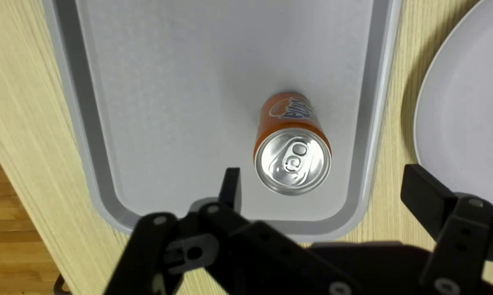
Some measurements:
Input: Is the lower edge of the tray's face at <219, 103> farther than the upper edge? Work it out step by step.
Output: Normal (right, down, forward): (-0.08, 0.39, -0.92)
Result: Yes.
